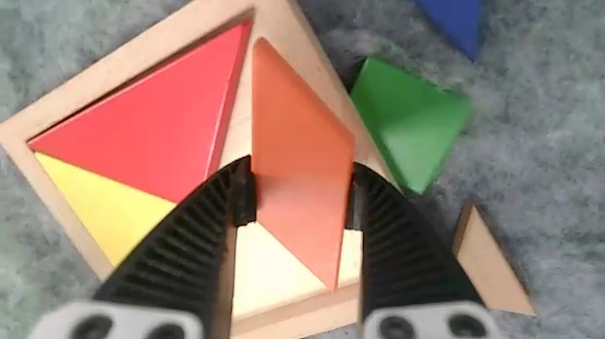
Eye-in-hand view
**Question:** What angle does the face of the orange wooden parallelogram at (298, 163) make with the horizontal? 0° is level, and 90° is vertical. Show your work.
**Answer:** Normal (right, down, forward): [-0.34, 0.60, -0.72]
Up: [-0.18, 0.46, -0.87]
Result: 15 degrees

